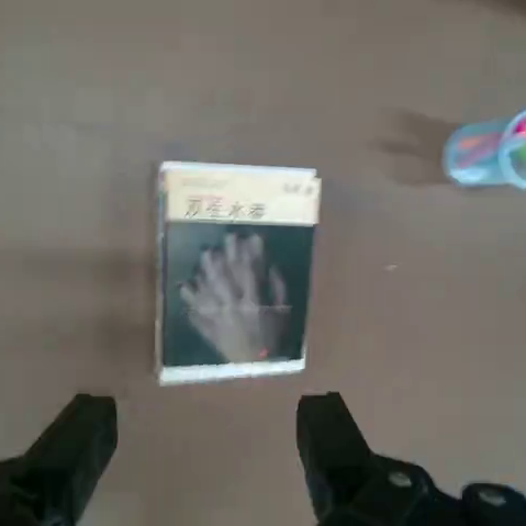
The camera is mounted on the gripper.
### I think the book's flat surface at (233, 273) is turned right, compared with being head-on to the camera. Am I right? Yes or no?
Yes.

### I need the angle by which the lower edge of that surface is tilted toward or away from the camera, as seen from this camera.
Away by 12 deg.

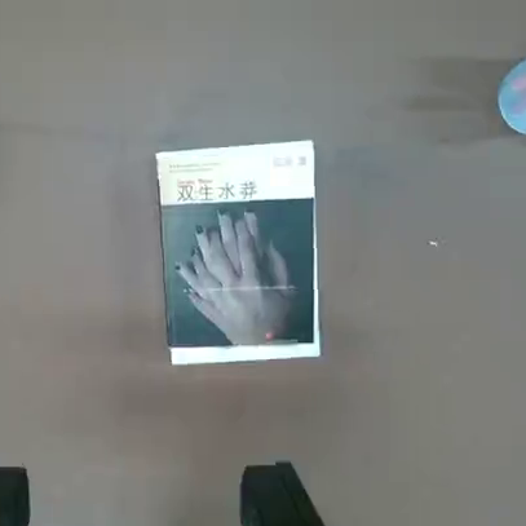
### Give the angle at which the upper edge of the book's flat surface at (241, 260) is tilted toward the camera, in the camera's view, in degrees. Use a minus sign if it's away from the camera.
5

